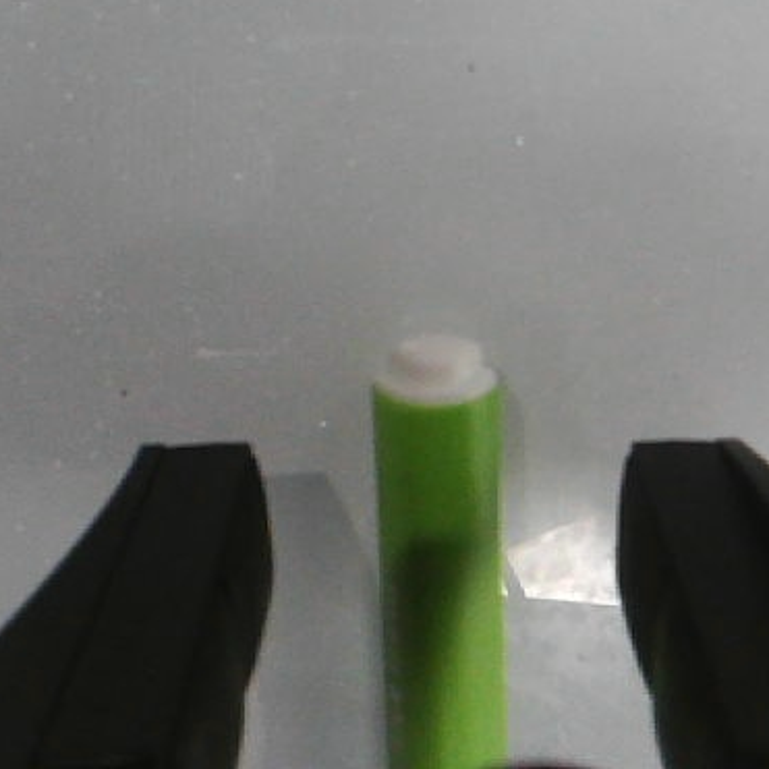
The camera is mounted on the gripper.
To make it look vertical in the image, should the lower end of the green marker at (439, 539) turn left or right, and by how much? turn it 1 degree left
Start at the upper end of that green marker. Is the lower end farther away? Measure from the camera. yep
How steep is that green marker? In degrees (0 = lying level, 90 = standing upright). 0 degrees
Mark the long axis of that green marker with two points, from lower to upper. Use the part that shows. (443, 768) and (436, 336)
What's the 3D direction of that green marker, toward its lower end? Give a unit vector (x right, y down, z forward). [0.02, 0.96, 0.26]
